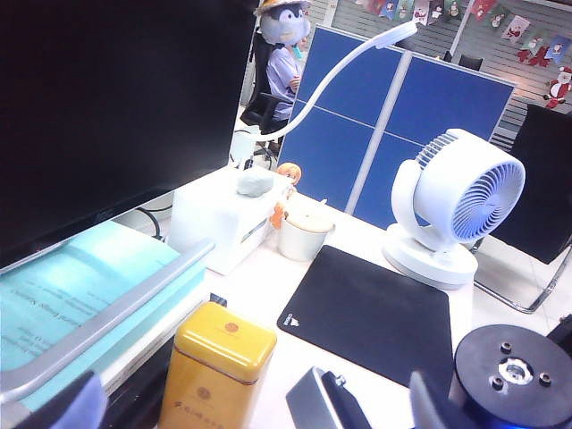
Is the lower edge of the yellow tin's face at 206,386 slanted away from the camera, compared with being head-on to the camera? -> Yep.
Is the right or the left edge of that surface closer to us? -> Right.
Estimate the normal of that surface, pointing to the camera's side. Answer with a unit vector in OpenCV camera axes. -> x=-0.32, y=0.31, z=-0.90
